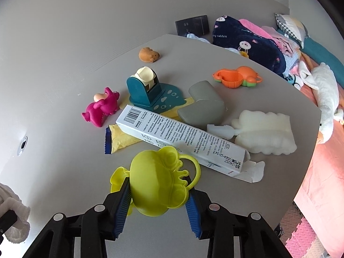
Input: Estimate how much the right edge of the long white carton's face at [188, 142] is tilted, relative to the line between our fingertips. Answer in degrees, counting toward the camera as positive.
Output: 7
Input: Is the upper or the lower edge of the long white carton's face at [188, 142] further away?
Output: Upper.
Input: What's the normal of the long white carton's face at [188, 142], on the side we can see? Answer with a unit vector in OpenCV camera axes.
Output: [-0.03, -0.50, -0.87]
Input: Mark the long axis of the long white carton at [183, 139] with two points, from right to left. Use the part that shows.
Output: [247, 167] and [118, 114]
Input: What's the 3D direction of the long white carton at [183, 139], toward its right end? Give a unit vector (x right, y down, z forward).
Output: [0.91, 0.35, -0.24]
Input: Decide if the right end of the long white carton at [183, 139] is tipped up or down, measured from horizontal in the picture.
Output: Down.
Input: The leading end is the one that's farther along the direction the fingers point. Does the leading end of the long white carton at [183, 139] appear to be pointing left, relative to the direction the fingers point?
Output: Yes.
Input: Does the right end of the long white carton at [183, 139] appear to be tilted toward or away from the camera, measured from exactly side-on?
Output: Toward.
